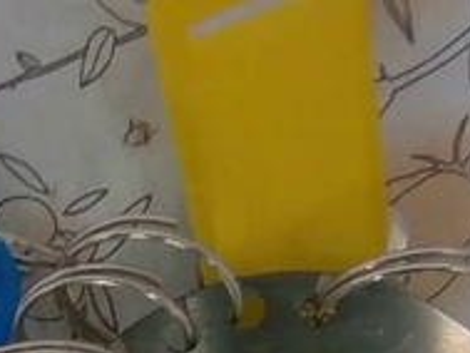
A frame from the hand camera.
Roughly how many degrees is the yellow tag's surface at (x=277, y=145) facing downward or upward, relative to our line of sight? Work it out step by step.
Normal (right, down, forward): [0.20, 0.11, -0.97]
Result: 5° downward
